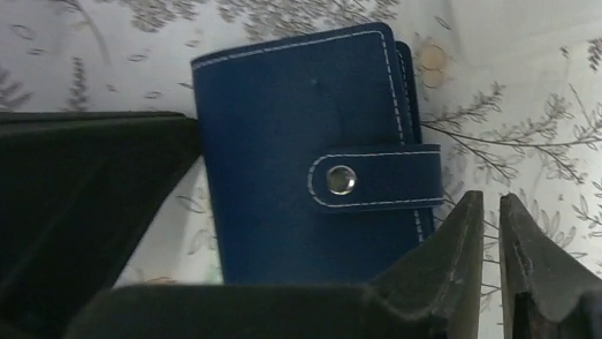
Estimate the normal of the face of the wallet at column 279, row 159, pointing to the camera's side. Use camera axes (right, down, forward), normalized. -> [-0.45, 0.08, -0.89]
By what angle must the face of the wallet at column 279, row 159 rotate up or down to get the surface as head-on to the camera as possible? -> Turn it 4 deg up
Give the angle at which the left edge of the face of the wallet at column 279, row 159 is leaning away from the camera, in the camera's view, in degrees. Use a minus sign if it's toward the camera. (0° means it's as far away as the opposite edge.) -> 29
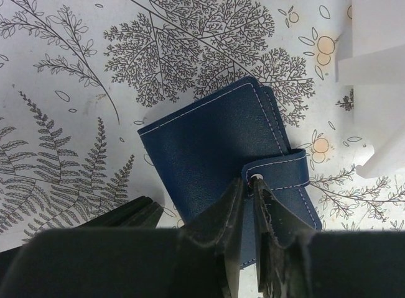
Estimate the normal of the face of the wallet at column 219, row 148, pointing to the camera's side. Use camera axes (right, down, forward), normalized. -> [-0.15, 0.25, -0.96]
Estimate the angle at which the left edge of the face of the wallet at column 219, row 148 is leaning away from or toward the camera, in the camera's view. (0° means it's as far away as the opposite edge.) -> 5 deg away
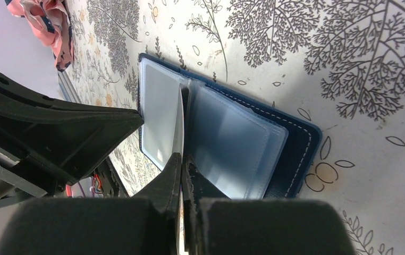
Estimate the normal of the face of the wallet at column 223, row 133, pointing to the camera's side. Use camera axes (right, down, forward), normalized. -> [-0.73, 0.18, -0.66]
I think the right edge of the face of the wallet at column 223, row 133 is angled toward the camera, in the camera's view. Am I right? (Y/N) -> Y
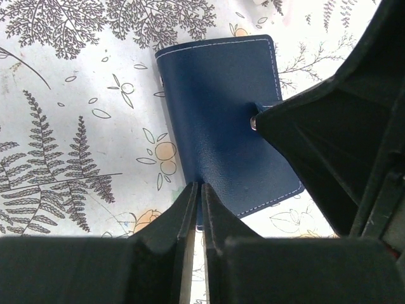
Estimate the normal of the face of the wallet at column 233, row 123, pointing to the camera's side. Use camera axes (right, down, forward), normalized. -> [0.43, 0.03, -0.90]
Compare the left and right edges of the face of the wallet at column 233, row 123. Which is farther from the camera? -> Right
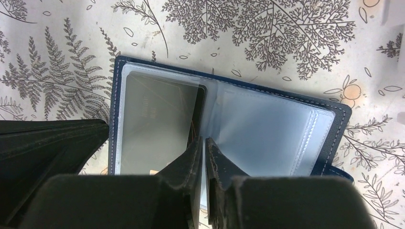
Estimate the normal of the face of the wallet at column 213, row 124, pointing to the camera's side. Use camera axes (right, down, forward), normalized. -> [-0.17, 0.22, -0.96]
